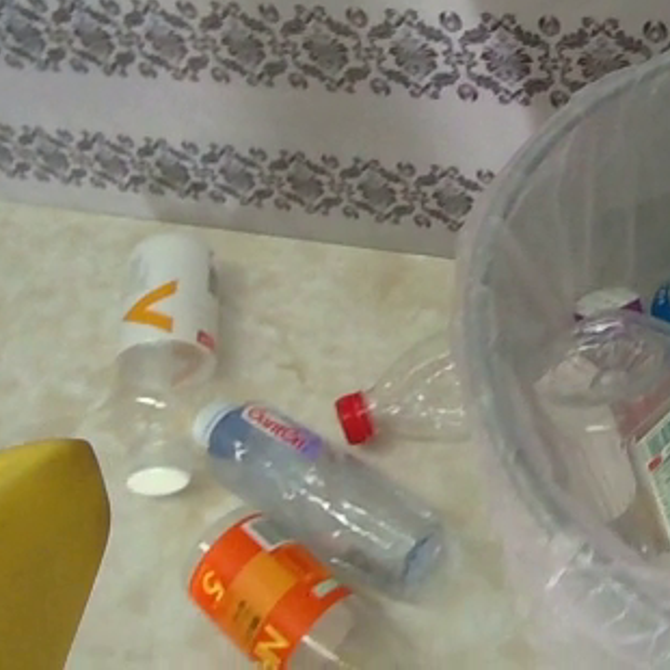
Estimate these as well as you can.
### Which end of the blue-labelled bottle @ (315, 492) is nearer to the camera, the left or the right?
Right

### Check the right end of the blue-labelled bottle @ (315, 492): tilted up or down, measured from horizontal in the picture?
Down

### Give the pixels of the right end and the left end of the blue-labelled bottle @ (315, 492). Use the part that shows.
(431, 573) and (201, 410)

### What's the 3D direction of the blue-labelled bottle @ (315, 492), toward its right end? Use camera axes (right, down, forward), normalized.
(0.74, 0.45, -0.50)

